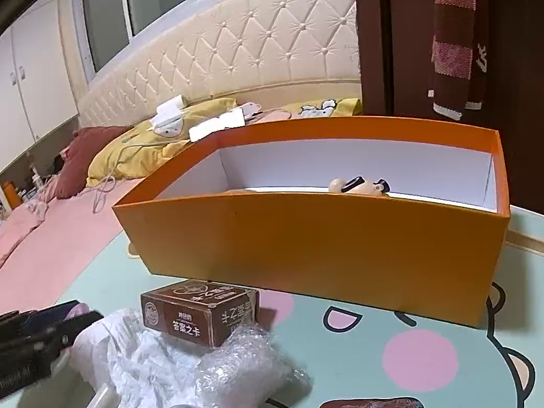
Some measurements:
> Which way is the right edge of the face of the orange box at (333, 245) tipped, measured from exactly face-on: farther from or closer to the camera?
Closer
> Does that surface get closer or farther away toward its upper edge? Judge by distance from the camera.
Closer
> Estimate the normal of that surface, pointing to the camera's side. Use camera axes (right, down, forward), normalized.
[-0.45, 0.57, -0.68]
